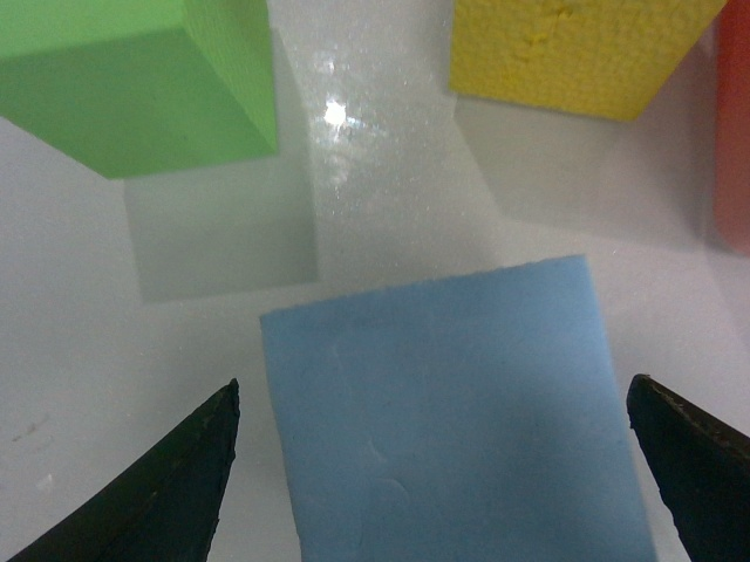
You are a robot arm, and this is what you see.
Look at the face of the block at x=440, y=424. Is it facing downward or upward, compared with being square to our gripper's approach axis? up
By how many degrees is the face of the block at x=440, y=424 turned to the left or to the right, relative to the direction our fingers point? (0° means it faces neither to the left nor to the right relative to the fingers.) left by 7°
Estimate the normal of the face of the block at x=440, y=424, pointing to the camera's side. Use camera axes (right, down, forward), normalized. (-0.09, -0.16, -0.98)
